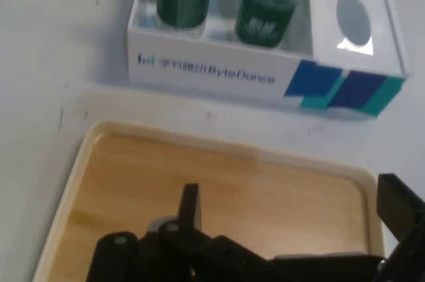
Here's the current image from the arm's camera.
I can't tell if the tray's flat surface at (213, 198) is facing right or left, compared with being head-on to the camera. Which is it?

Right

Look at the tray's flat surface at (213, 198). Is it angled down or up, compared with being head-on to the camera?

Up

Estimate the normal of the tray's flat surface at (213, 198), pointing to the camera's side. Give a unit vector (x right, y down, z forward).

(0.17, -0.47, -0.87)

